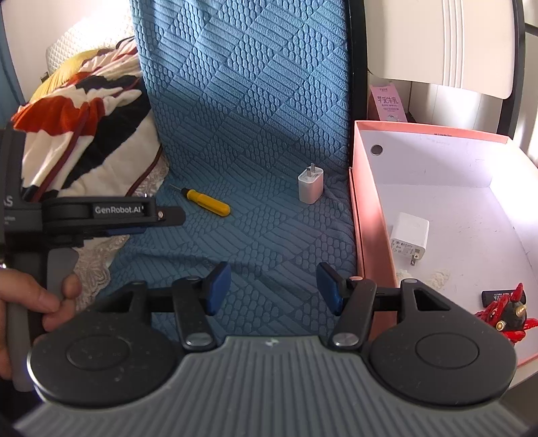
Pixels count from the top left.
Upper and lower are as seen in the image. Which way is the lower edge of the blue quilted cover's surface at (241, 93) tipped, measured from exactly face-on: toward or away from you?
away
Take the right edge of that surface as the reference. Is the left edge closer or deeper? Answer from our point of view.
deeper
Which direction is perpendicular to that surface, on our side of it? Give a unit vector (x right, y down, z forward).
(-0.22, 0.65, -0.73)
